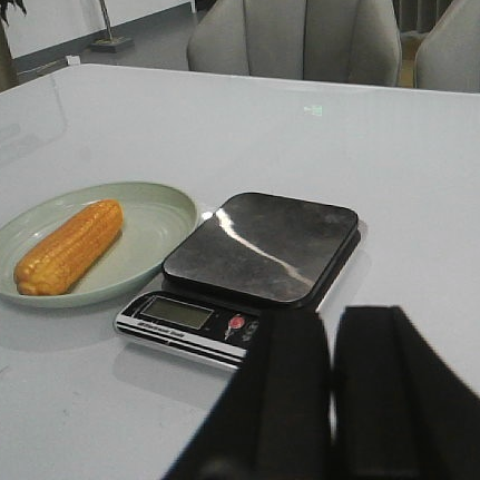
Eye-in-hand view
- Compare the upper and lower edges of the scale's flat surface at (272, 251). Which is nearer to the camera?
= lower
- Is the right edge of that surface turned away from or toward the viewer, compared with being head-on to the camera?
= toward
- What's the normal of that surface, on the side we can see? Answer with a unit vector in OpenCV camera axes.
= x=-0.14, y=-0.82, z=-0.56
